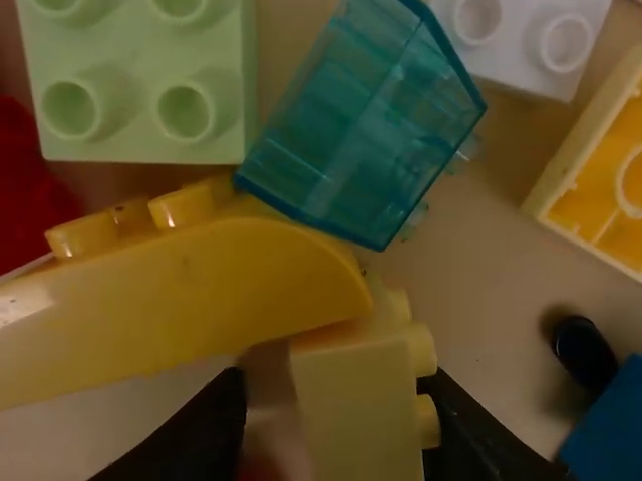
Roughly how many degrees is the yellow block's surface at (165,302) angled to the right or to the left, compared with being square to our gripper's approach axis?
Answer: to the right by 3°
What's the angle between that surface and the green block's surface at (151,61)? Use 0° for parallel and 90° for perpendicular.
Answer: 2°
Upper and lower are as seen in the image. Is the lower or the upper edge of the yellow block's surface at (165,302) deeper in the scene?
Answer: the lower edge
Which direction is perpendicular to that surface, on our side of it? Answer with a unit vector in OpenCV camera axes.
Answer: [0.03, 0.25, -0.97]
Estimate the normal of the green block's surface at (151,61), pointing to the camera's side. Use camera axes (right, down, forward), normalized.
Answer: [0.04, 0.22, -0.98]
